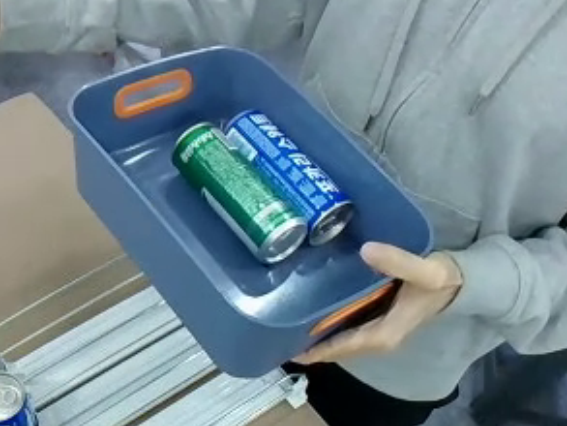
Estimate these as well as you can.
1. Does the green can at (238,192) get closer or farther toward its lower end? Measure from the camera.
closer
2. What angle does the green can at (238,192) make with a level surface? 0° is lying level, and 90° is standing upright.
2 deg
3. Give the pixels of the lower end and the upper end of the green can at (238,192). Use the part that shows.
(292,251) and (182,134)
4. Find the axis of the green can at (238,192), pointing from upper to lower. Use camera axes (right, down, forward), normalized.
(0.62, 0.66, -0.42)
